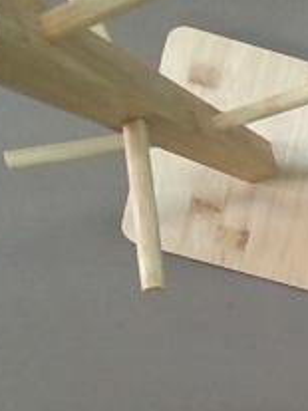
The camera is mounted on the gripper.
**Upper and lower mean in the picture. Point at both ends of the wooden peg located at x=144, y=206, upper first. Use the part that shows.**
x=134, y=120 and x=154, y=290

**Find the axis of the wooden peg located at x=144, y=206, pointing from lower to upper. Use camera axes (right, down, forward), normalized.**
[-0.07, -0.89, 0.44]

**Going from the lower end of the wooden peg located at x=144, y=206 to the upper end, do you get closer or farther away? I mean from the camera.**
Farther away.

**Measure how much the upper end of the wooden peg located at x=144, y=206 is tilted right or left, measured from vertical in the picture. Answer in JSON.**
{"direction": "left", "degrees": 7}

